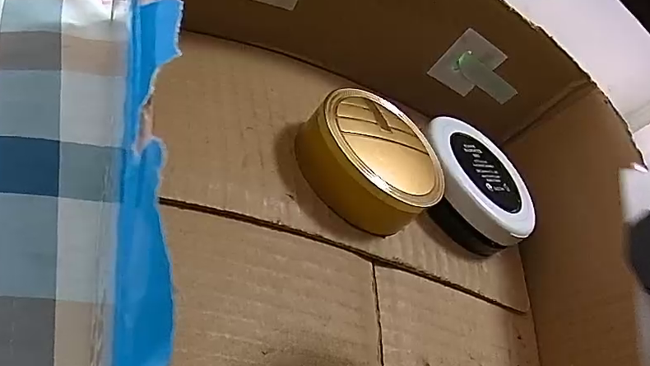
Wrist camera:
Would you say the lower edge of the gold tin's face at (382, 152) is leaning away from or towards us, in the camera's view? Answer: Towards us.
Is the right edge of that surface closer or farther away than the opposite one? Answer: Farther away.
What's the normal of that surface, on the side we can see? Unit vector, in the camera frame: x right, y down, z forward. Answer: [0.50, -0.52, -0.69]
